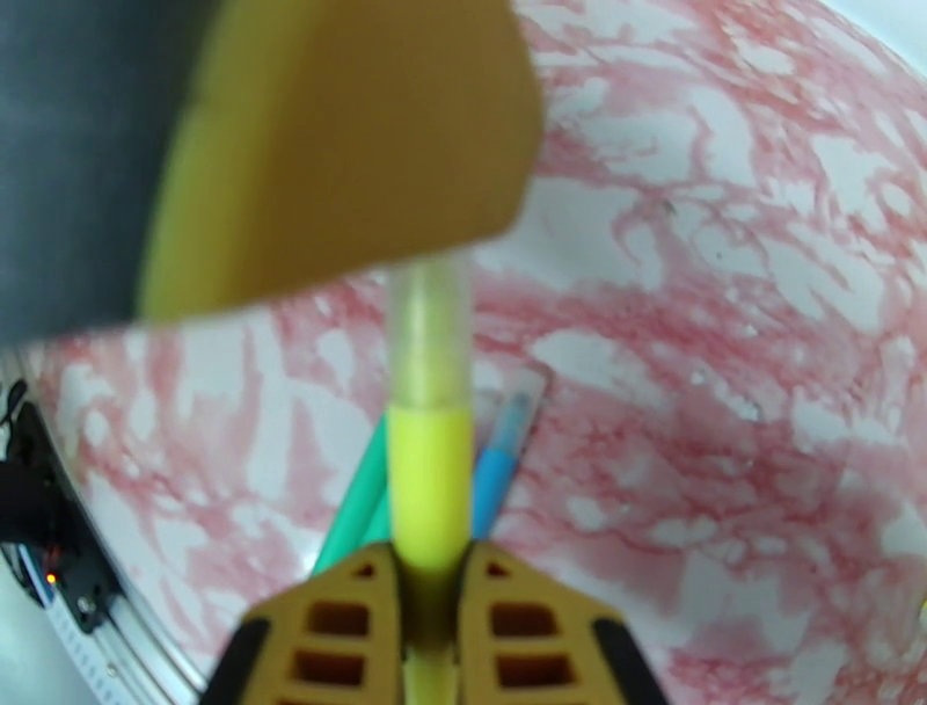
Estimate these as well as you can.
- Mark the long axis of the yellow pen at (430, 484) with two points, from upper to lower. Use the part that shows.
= (430, 252) and (431, 704)
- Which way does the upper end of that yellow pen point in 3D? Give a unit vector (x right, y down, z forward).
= (0.00, -1.00, -0.05)
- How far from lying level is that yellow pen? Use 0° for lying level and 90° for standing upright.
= 20 deg
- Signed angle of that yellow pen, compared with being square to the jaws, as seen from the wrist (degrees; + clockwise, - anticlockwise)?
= 1
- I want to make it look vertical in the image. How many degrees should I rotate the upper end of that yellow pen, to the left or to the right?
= 0 deg
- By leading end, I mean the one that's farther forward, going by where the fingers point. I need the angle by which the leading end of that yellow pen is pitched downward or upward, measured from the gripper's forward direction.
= 64 deg upward
